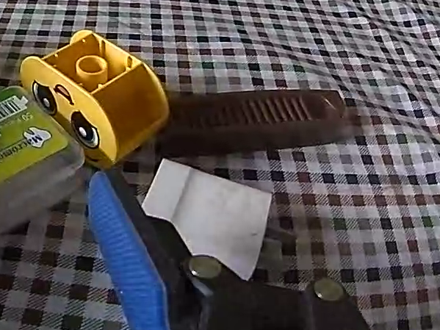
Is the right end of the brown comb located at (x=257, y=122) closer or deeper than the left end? Deeper
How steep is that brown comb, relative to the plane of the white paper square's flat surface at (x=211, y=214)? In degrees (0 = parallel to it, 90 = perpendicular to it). 0°
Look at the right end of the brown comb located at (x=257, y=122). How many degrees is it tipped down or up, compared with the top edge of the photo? Up by 4°
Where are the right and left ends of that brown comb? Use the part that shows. (x=360, y=113) and (x=151, y=128)
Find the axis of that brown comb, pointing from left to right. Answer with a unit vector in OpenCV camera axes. (0.94, -0.05, 0.34)
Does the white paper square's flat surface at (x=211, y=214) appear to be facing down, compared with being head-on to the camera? No
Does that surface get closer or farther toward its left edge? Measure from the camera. Closer
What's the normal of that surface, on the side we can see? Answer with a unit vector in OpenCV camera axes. (0.24, -0.61, -0.76)
